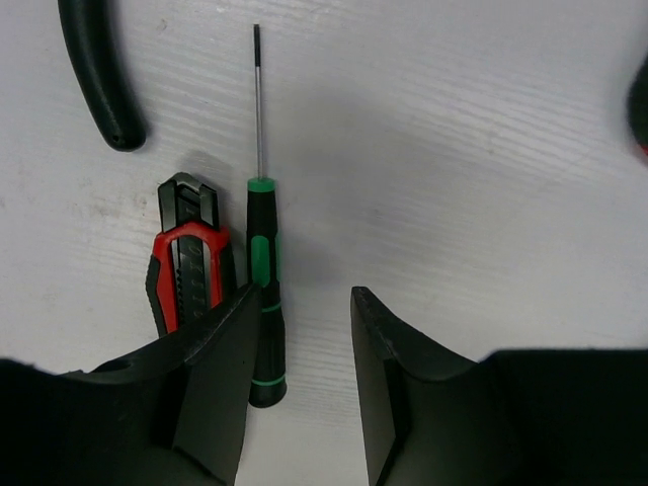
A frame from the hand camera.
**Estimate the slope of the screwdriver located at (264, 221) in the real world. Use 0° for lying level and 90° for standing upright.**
8°

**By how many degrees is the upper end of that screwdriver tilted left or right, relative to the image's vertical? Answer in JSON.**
{"direction": "left", "degrees": 3}

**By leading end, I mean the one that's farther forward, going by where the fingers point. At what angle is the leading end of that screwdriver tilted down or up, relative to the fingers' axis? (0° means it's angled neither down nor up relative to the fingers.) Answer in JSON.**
{"direction": "up", "degrees": 56}

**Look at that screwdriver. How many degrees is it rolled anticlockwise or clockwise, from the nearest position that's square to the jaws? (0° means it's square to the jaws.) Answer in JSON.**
{"direction": "anticlockwise", "degrees": 1}

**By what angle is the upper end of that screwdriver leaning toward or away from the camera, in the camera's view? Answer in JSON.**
{"direction": "toward", "degrees": 15}

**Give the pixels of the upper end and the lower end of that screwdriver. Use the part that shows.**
(253, 24) and (275, 406)

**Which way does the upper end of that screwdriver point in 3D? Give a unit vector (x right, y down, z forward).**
x=-0.02, y=-0.96, z=-0.27

